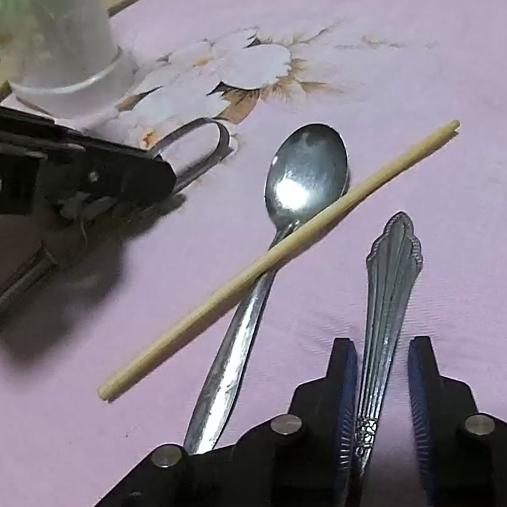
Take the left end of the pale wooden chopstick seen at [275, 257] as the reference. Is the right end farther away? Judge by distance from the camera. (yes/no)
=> yes
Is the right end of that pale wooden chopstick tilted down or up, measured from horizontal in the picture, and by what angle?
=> up by 38 degrees
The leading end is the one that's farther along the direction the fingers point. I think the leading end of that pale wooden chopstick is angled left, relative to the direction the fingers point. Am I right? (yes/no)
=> no
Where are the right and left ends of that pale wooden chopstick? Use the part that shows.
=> [459, 122] and [102, 400]
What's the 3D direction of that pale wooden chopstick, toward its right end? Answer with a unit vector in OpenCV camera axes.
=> (0.79, -0.59, 0.17)
